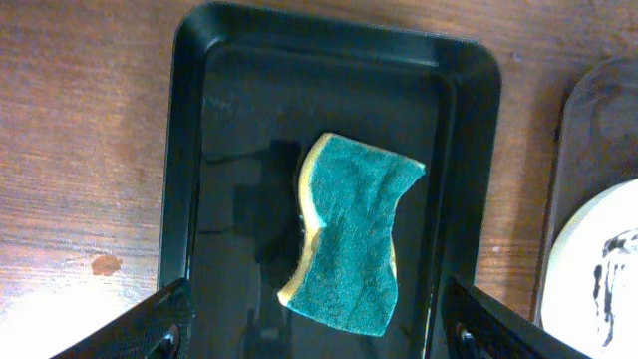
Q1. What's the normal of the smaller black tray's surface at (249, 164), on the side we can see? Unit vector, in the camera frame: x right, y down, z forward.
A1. (0.10, 0.08, -0.99)

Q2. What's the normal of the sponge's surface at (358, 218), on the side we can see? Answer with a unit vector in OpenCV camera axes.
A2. (0.10, 0.11, -0.99)

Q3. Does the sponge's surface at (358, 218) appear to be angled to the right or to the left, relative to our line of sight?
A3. right

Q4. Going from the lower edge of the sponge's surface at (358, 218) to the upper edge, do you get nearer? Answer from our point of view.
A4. yes

